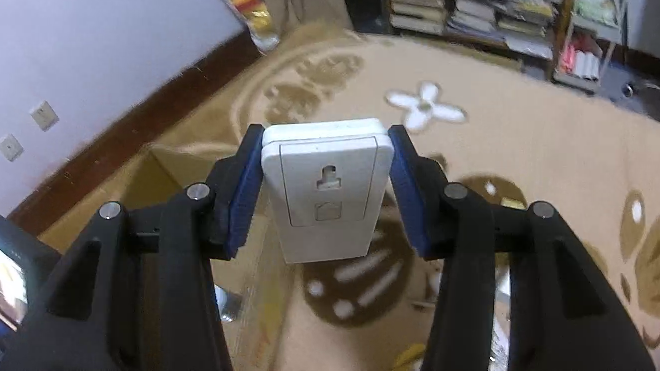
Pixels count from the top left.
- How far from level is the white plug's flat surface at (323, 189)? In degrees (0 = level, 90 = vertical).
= 78 degrees
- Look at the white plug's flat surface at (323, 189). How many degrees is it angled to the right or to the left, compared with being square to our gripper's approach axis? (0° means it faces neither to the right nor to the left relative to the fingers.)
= 7 degrees right
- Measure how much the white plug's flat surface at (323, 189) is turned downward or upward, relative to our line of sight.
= 48 degrees down
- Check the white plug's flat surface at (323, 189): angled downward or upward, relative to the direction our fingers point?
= down
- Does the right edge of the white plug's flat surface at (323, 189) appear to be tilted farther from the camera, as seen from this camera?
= yep
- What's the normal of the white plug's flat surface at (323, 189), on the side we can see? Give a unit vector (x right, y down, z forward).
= x=0.13, y=0.73, z=-0.67
